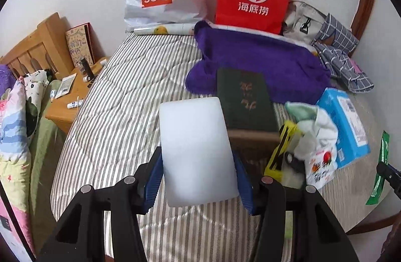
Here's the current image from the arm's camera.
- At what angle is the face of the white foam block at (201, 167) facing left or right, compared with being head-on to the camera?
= right by 5°
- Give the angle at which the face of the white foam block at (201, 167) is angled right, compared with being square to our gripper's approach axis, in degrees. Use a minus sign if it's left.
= 3
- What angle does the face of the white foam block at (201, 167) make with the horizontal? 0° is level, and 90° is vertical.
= 21°
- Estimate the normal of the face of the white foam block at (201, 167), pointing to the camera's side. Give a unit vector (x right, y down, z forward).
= [0.07, -0.12, -0.99]
